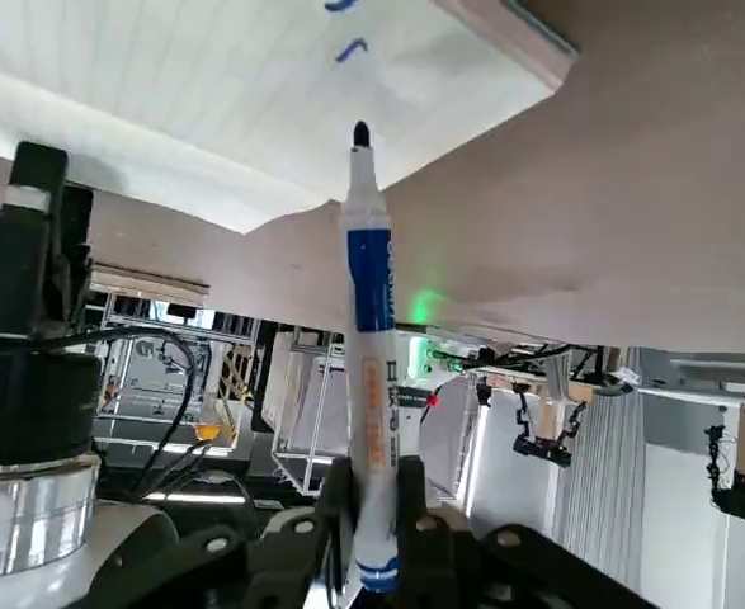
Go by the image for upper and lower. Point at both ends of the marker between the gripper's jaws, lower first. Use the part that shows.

column 382, row 592 and column 360, row 122

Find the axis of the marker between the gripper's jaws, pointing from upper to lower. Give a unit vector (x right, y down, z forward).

x=0.04, y=0.99, z=0.13

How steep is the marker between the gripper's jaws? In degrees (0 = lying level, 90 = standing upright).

69 degrees

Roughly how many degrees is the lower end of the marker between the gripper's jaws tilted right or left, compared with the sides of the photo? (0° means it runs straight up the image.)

3 degrees right

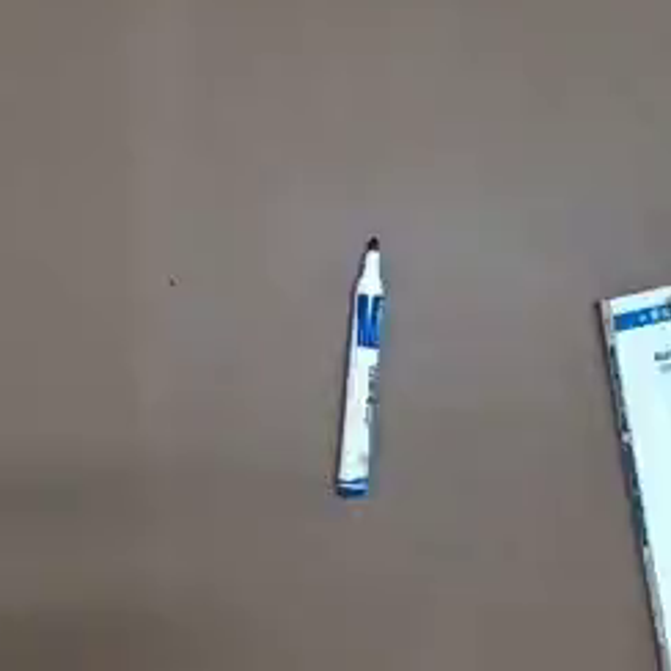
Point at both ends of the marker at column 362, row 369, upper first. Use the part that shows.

column 374, row 237 and column 351, row 497

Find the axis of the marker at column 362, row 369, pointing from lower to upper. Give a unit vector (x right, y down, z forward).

x=0.08, y=-0.99, z=0.06

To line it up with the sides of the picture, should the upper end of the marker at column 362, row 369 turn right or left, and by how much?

turn it 5 degrees left

